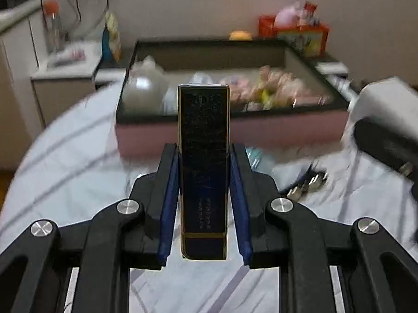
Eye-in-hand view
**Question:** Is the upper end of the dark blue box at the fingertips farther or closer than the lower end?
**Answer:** closer

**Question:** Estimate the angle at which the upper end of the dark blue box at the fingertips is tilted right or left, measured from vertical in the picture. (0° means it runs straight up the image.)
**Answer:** 1 deg left

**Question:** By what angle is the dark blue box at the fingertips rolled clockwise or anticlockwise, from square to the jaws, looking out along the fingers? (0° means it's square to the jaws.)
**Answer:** 1 deg anticlockwise

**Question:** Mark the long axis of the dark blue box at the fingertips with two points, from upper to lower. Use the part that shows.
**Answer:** (203, 84) and (205, 260)

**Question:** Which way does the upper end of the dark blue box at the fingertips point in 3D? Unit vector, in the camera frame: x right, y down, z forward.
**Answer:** (-0.01, -0.95, -0.31)

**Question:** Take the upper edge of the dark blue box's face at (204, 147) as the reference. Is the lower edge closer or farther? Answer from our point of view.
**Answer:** farther

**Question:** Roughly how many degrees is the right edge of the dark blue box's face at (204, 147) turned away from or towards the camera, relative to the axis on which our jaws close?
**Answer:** 2 deg towards the camera

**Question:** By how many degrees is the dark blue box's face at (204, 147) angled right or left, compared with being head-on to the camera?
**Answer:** 0 deg

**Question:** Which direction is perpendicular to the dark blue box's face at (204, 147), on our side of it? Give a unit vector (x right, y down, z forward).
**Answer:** (0.01, 0.29, -0.96)

